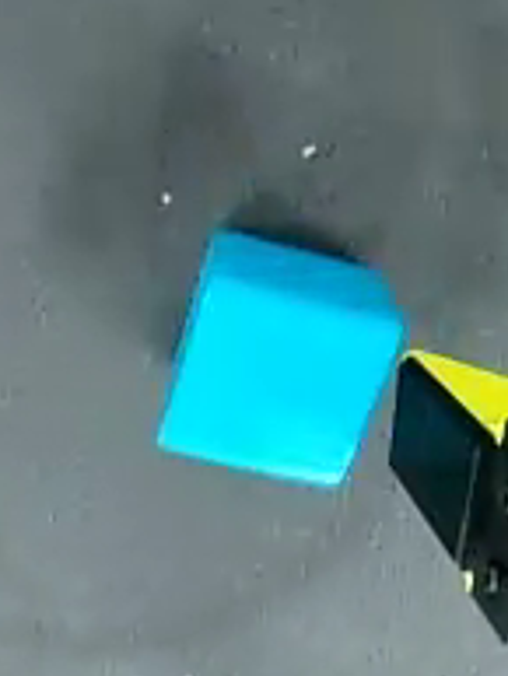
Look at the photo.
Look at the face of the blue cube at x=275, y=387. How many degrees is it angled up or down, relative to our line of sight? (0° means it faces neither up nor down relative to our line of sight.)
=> Down by 24 deg
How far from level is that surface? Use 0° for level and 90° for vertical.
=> 1 deg
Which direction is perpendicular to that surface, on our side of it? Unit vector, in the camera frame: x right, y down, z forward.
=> [0.02, 0.35, -0.94]
